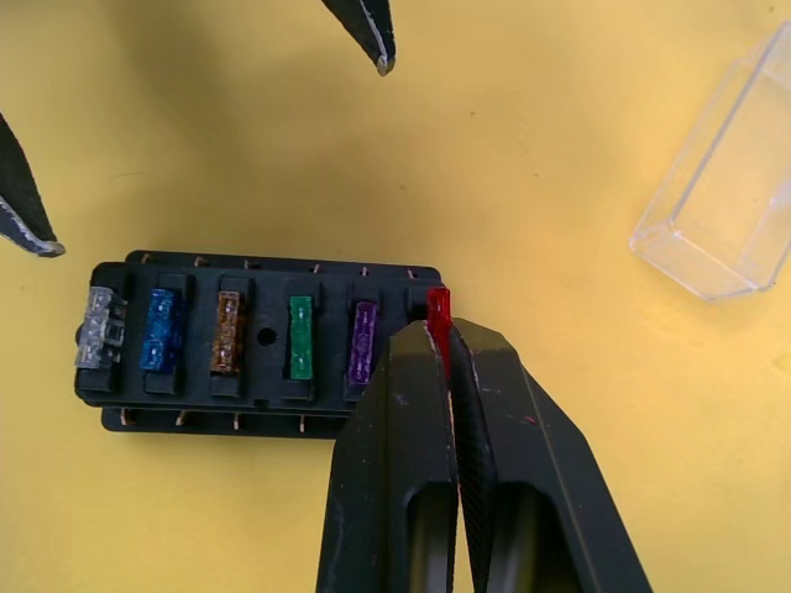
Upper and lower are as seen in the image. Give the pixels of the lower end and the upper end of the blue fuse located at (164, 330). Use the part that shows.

(159, 371) and (170, 290)

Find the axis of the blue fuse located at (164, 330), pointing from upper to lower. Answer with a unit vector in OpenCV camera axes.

[-0.02, 0.97, -0.23]

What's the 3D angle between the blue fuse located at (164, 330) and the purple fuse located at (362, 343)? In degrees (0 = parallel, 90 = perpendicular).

5°.

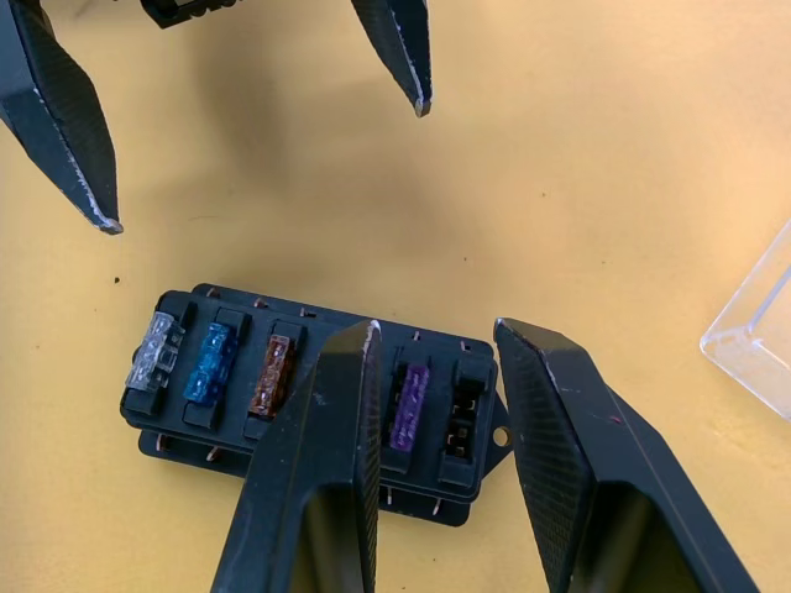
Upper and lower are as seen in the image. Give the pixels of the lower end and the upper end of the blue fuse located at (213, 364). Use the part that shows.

(199, 404) and (227, 326)

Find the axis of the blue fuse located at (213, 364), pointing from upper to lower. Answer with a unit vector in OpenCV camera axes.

[-0.21, 0.91, -0.37]

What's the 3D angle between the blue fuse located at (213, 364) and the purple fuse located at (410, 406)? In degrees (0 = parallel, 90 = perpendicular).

2°.

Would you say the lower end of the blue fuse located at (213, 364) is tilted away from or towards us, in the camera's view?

Towards.

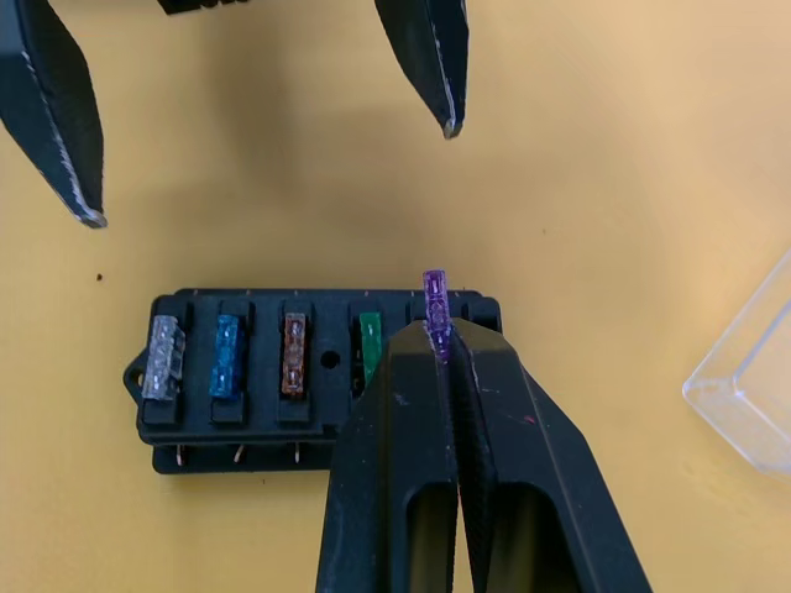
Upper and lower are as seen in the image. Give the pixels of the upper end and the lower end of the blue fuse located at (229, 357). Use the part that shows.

(233, 315) and (225, 399)

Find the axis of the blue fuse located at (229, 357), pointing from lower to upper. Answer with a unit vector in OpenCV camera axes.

[-0.04, -0.92, 0.39]

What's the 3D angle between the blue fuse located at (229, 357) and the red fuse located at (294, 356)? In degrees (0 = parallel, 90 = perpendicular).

0°.

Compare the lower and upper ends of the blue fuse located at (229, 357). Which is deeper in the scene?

Upper.

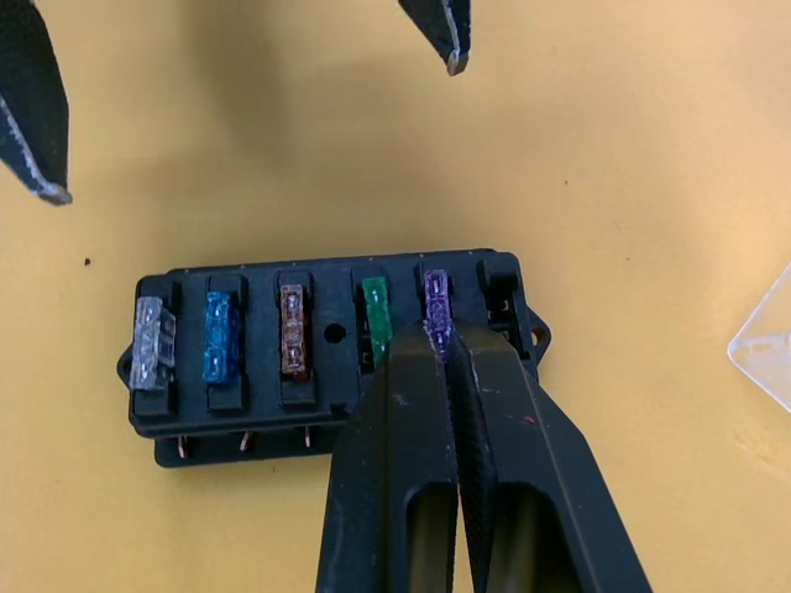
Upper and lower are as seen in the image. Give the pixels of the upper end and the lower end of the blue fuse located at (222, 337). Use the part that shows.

(221, 292) and (222, 383)

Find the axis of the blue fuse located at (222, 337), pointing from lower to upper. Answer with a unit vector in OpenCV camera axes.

[-0.11, -0.95, 0.28]

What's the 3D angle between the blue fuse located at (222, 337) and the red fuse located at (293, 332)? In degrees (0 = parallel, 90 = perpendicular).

4°.

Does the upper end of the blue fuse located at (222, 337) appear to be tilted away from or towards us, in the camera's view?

Away.

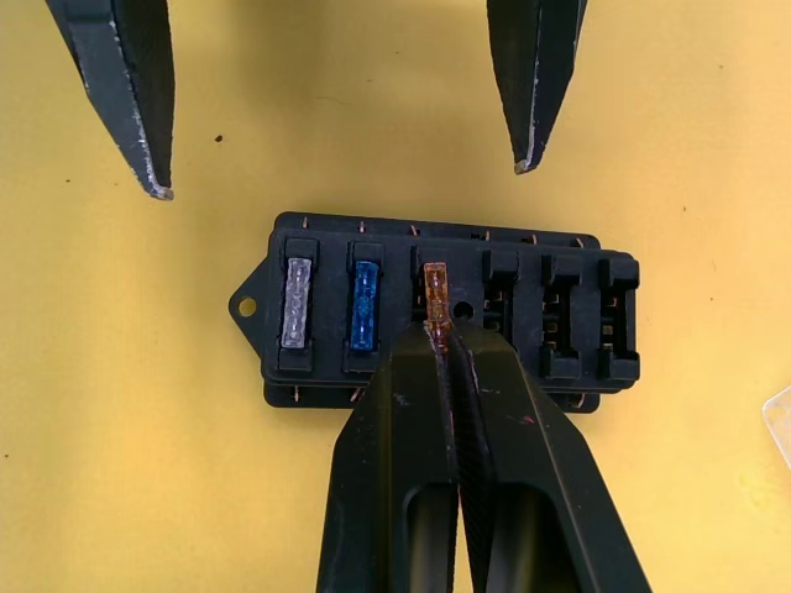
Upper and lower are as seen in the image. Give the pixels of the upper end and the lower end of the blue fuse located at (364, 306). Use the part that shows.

(367, 260) and (362, 351)

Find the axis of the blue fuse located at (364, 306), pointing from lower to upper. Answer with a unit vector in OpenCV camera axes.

[0.05, -0.99, 0.12]

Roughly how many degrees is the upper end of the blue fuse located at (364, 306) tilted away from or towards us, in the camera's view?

6° away.

